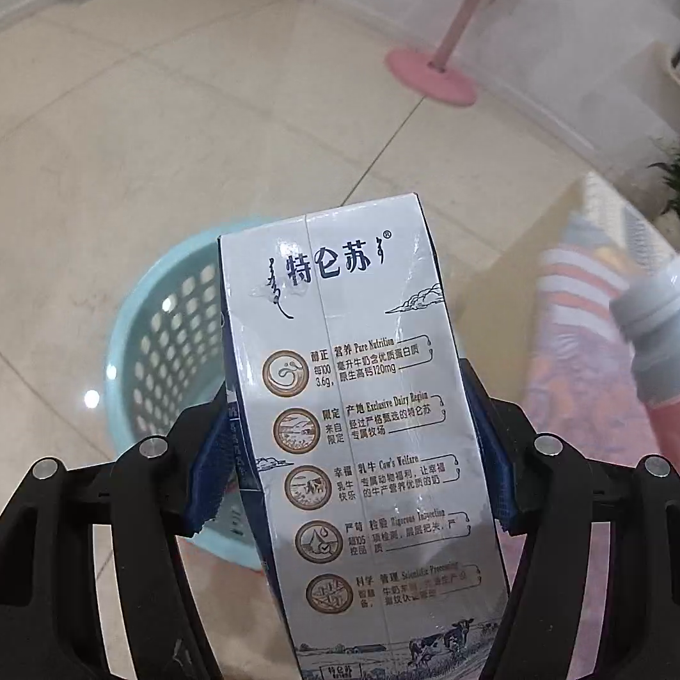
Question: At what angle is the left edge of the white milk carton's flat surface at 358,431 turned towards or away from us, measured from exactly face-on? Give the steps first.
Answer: Normal (right, down, forward): [-0.09, -0.14, -0.99]
Result: 3° away

